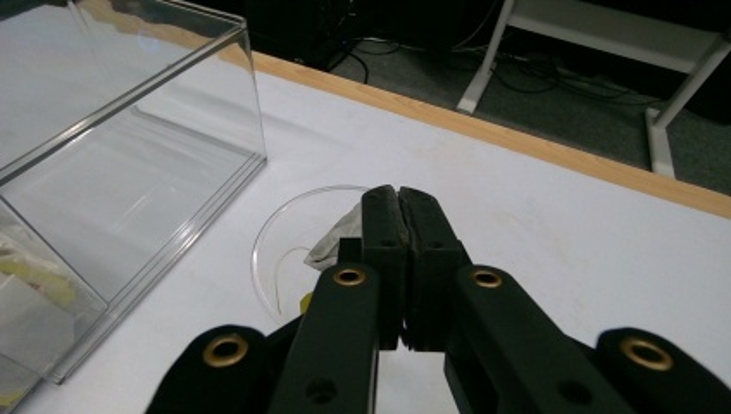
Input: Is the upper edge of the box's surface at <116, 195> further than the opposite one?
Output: no
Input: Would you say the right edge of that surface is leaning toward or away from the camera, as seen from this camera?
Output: away
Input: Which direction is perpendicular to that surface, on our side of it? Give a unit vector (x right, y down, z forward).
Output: [0.90, 0.40, -0.17]
